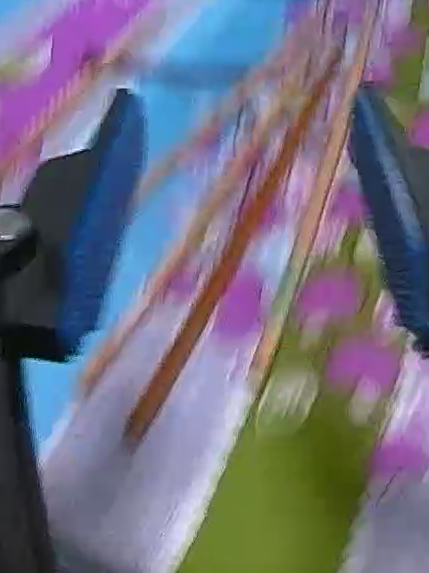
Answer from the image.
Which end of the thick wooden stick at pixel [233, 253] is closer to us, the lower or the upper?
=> Lower.
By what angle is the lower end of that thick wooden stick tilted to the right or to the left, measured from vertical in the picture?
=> Left by 29 degrees.
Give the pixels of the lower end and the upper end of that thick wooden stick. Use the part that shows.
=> [125, 439] and [333, 58]
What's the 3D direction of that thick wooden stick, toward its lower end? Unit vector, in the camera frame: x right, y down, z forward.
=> [-0.42, 0.79, -0.46]
